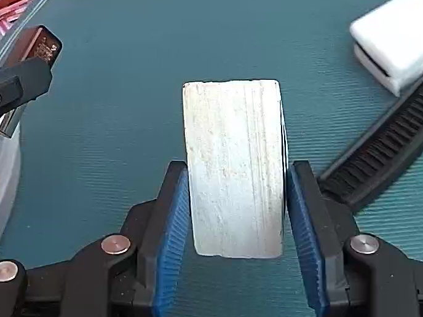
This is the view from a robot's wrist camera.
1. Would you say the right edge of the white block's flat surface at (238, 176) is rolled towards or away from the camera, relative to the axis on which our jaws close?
towards
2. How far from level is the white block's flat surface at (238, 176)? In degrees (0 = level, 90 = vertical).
48°
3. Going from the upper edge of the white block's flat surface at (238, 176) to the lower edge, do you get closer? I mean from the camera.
no
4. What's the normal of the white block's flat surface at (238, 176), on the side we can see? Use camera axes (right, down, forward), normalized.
(-0.20, 0.22, -0.95)
